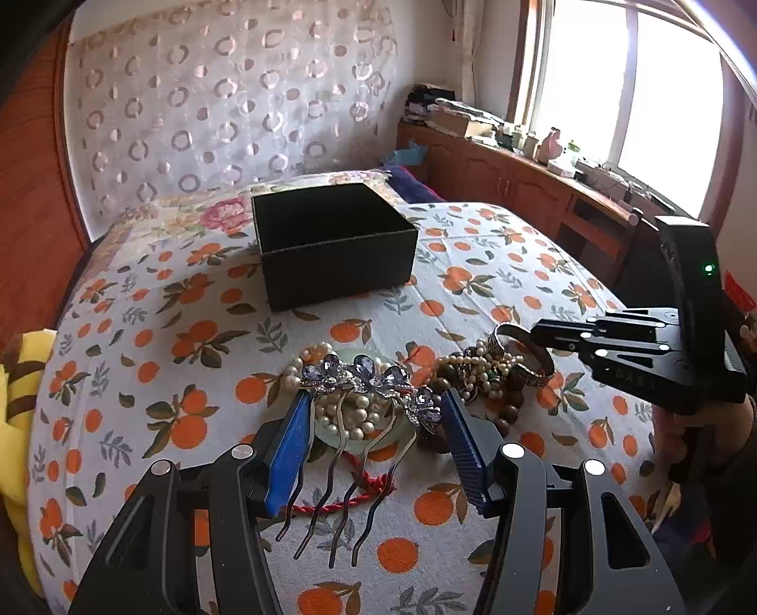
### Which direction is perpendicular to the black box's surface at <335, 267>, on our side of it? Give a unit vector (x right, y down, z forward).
(0.41, 0.65, -0.64)

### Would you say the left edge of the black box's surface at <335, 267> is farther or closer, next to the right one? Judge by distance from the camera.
closer

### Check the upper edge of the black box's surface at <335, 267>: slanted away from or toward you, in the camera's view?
toward

